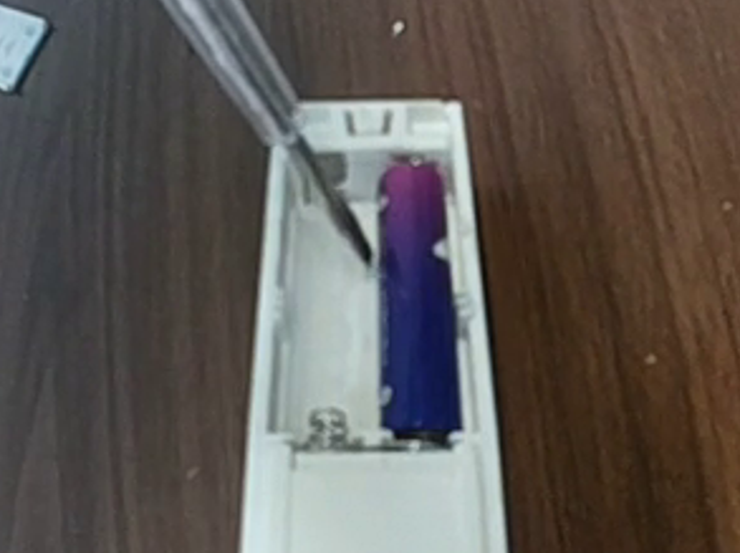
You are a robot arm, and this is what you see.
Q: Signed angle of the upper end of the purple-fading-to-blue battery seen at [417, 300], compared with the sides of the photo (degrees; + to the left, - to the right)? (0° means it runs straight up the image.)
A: 1
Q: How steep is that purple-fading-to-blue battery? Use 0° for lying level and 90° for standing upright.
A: 11 degrees.
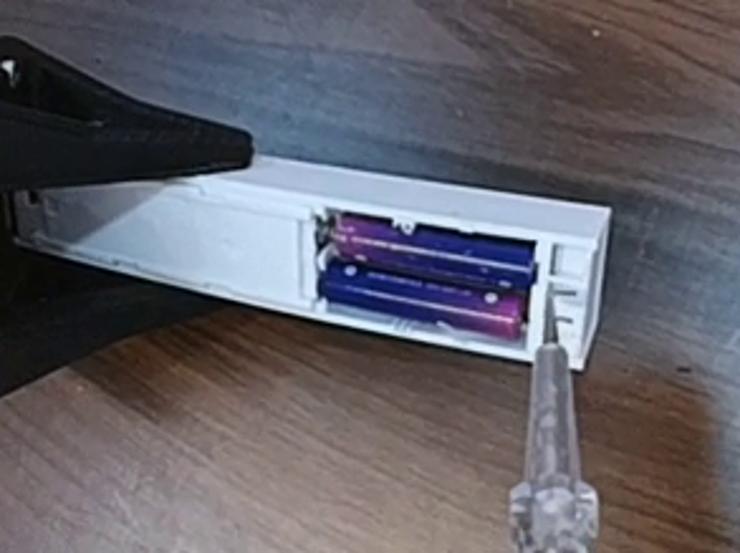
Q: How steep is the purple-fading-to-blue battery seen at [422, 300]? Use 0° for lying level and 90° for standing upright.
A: 5 degrees.
